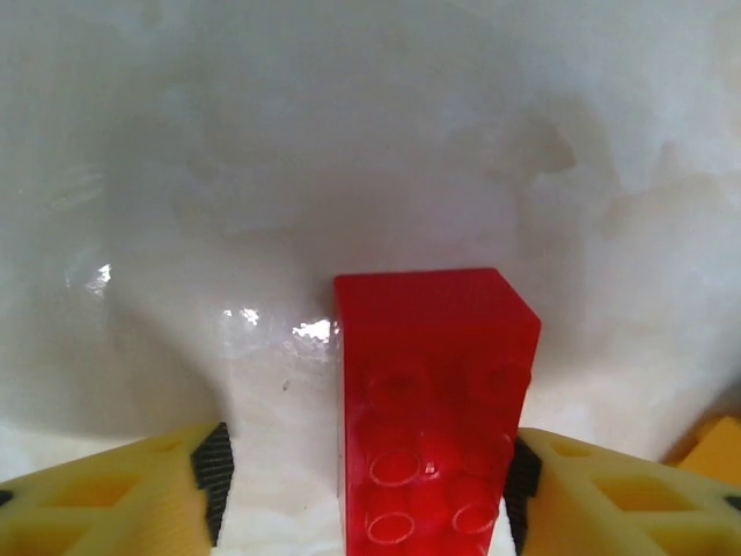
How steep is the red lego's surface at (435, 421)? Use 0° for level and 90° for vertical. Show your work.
Normal (right, down, forward): [0.14, 0.40, -0.90]
Up: [0.15, 0.45, -0.88]
Result: 3 deg.
